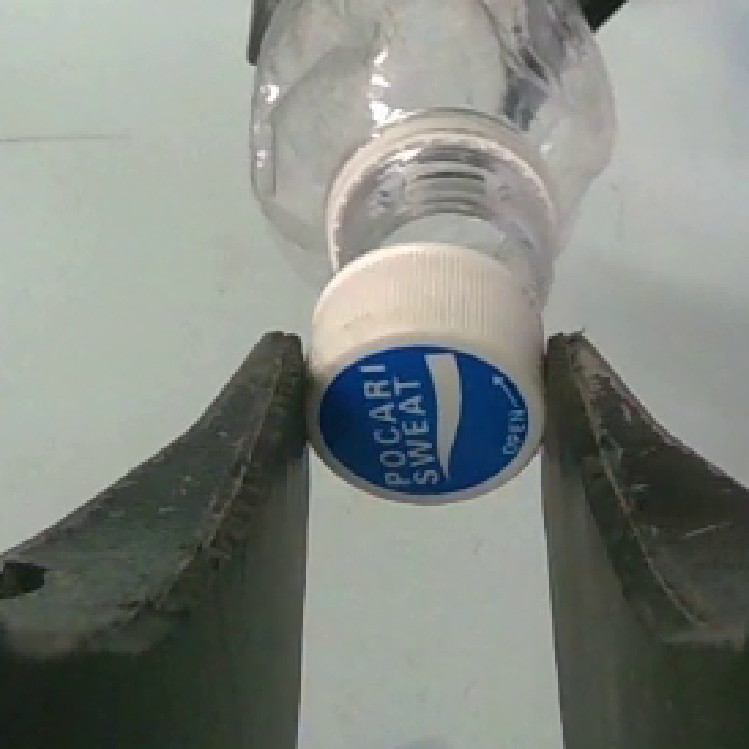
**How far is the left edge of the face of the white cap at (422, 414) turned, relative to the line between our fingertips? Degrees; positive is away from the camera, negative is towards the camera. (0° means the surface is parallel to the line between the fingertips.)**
2

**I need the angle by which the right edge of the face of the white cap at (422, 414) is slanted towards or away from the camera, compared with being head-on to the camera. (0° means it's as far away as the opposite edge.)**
towards by 3 deg

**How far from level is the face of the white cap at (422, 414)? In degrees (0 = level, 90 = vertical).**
58 deg

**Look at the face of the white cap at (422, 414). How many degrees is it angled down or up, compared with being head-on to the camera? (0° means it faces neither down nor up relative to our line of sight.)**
down by 39 deg

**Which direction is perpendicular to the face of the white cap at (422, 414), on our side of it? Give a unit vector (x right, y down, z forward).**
[-0.07, 0.60, -0.79]

